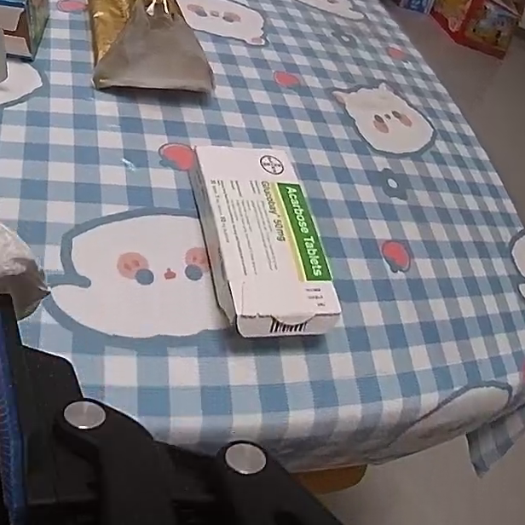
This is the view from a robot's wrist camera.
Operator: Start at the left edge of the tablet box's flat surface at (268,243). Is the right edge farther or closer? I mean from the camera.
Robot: farther
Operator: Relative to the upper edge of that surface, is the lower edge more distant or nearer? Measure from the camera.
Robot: nearer
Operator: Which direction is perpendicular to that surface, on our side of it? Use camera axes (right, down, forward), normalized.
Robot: [0.36, -0.57, -0.74]
